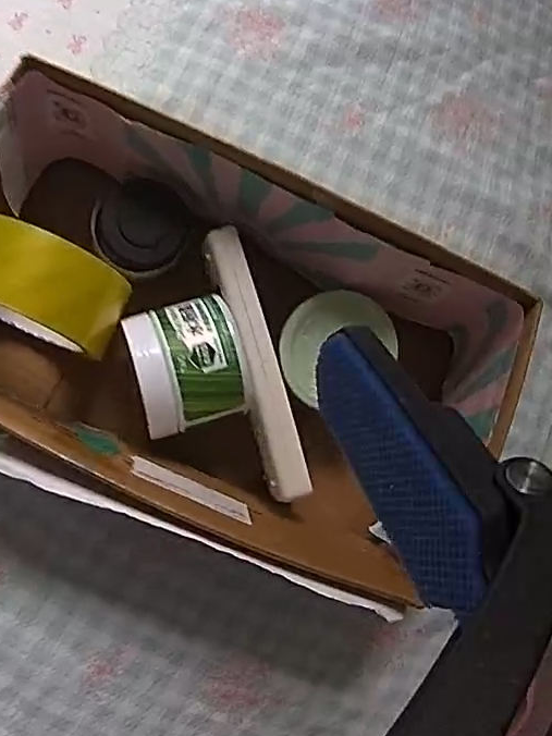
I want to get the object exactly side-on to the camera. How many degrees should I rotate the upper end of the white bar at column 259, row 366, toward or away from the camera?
turn it 2° toward the camera
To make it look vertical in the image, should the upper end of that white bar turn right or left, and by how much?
turn it 15° right
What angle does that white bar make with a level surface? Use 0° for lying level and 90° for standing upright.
0°
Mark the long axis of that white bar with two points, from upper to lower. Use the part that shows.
column 219, row 227 and column 293, row 504
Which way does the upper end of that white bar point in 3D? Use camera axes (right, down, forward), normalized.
[-0.28, -0.96, 0.02]
